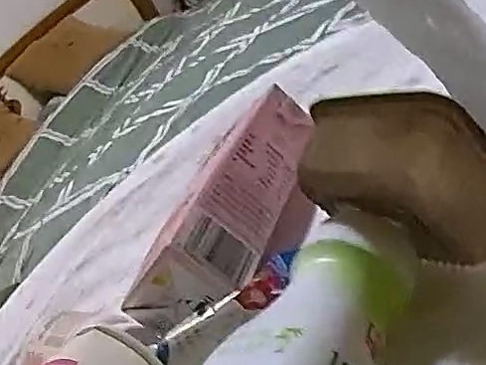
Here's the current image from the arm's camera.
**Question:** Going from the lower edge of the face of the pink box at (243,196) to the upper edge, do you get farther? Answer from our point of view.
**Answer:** yes

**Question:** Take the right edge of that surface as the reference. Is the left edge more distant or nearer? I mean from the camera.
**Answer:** nearer

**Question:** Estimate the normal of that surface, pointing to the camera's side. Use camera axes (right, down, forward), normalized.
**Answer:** x=0.54, y=-0.53, z=-0.65

